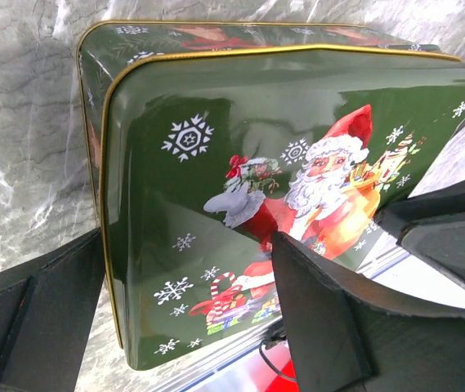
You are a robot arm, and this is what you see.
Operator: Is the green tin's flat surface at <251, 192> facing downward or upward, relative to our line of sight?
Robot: down
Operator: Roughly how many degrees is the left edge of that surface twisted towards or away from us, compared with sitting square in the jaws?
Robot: 25 degrees towards
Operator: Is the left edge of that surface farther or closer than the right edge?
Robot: closer
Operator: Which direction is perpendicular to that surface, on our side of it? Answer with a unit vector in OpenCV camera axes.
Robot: x=0.48, y=0.60, z=-0.64
